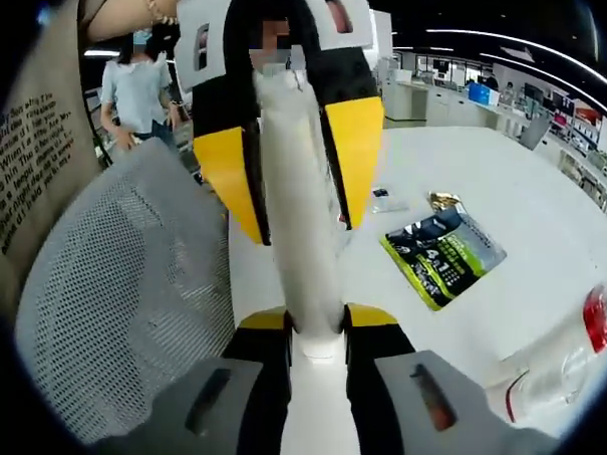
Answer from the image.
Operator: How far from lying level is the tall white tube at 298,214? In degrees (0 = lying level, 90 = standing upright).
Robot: 71 deg.
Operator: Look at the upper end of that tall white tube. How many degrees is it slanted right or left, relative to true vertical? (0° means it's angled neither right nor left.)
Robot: 0 deg.
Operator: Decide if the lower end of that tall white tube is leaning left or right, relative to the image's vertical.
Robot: Right.
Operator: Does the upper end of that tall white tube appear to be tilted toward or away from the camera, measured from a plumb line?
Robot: Away from the camera.
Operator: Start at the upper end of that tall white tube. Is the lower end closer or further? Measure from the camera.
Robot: Further.
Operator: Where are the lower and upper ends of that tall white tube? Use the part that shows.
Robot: 325,358 and 279,70
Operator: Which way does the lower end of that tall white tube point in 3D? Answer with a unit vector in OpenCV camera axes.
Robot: x=0.14, y=0.91, z=0.38
